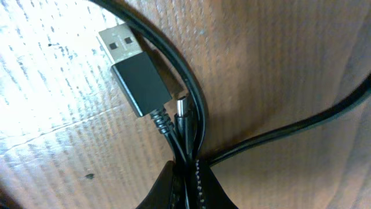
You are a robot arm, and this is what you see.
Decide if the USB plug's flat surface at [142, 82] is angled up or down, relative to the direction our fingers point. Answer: Up
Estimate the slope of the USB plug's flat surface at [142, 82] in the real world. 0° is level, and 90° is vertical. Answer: 27 deg
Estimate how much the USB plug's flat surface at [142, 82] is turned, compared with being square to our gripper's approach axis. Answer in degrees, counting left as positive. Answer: -22
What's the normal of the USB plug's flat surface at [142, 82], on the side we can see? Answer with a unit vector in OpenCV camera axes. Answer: x=0.34, y=0.02, z=-0.94
